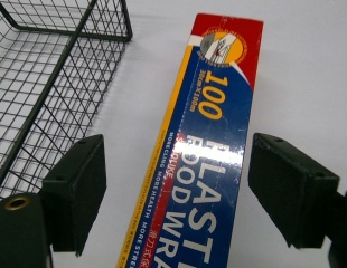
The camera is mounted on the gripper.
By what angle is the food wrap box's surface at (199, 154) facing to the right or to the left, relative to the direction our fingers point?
5° left
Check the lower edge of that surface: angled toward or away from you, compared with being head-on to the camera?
toward
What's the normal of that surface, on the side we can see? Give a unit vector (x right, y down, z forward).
[0.00, -0.44, -0.90]
